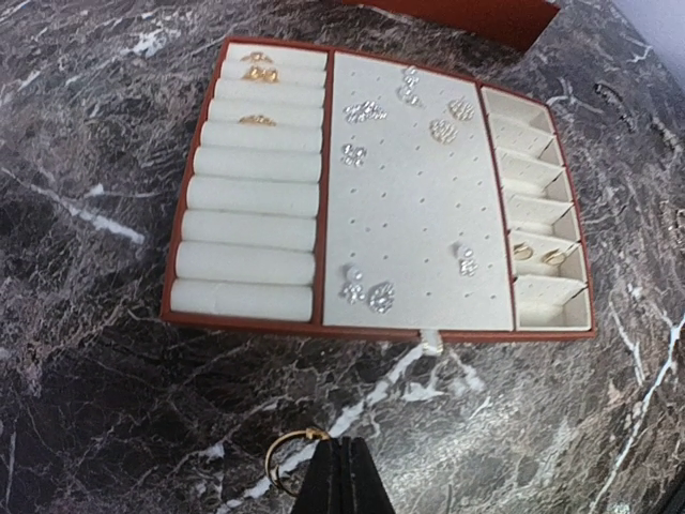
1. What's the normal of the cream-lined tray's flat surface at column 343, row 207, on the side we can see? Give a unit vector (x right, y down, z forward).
[0.18, -0.29, -0.94]
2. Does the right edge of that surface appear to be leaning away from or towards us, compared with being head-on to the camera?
away
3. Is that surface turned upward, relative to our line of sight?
yep
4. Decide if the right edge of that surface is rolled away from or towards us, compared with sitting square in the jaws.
away
